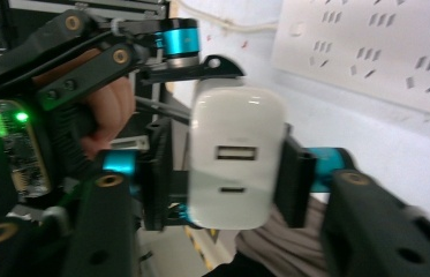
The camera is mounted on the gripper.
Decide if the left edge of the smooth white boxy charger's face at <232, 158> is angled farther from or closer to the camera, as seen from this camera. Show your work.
Normal (right, down, forward): (0.11, 0.28, -0.95)
Result: Closer to the camera.
